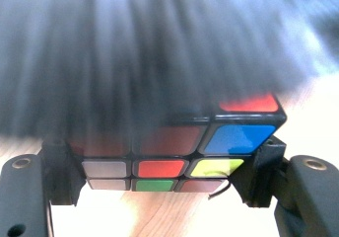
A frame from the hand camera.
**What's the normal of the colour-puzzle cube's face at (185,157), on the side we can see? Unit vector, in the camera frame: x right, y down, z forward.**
[0.11, 0.73, -0.67]

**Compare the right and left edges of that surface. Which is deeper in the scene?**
right

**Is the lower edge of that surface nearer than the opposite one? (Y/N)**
N

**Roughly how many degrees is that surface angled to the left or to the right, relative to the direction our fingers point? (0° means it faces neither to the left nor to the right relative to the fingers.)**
1° left

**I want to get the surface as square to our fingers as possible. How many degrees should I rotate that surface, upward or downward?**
turn it 30° up

